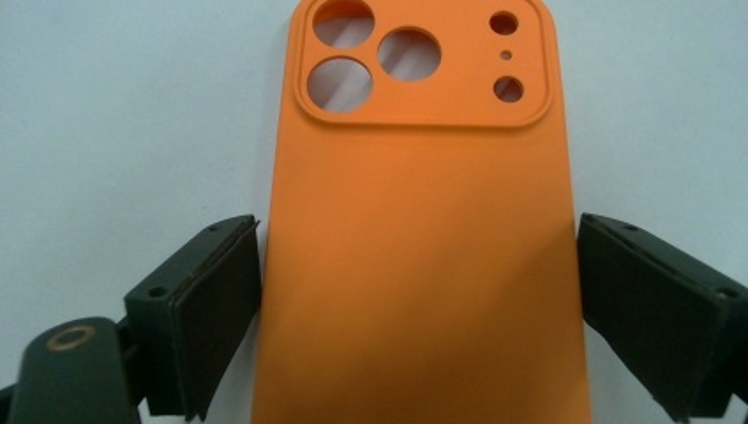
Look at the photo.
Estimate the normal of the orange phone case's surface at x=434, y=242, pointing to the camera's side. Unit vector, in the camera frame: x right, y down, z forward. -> [-0.03, -0.22, -0.98]
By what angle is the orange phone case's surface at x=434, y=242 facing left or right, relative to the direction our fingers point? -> 2° left
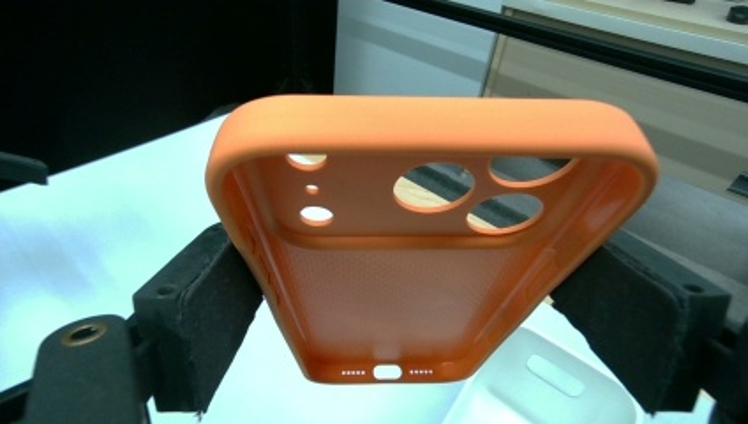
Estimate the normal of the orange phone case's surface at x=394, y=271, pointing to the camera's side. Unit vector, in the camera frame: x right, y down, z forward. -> [0.01, 0.77, -0.64]
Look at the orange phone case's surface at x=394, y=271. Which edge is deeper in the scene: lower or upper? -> the lower edge
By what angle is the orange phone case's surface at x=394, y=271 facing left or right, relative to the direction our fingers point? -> 0°
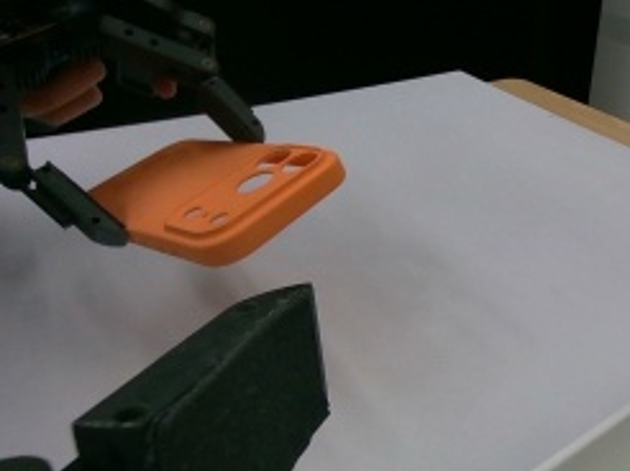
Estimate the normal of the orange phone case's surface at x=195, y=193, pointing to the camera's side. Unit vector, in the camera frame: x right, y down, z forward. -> [-0.43, -0.78, -0.46]
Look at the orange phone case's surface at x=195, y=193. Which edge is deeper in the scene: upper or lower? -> the upper edge
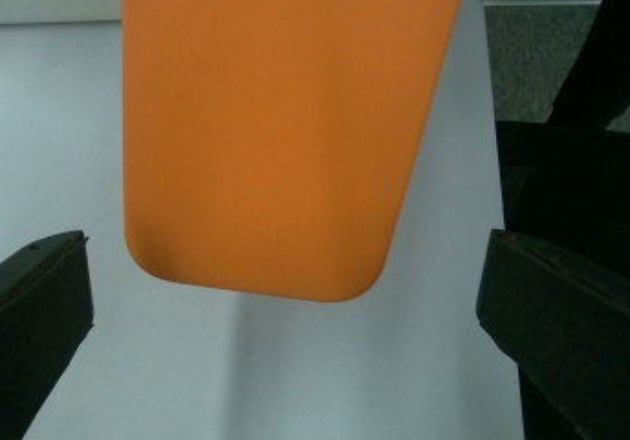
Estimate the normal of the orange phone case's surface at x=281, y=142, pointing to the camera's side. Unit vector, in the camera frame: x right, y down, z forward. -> [0.09, 0.35, -0.93]
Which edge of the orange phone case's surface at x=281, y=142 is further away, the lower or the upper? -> the lower edge
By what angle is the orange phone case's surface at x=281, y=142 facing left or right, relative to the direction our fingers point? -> 5° left
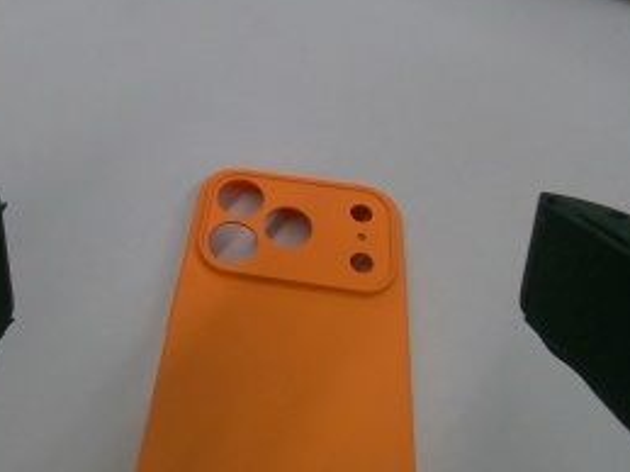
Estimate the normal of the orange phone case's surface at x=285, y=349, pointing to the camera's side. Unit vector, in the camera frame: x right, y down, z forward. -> [0.16, -0.51, -0.84]
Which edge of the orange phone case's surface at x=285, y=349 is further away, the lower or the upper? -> the upper edge
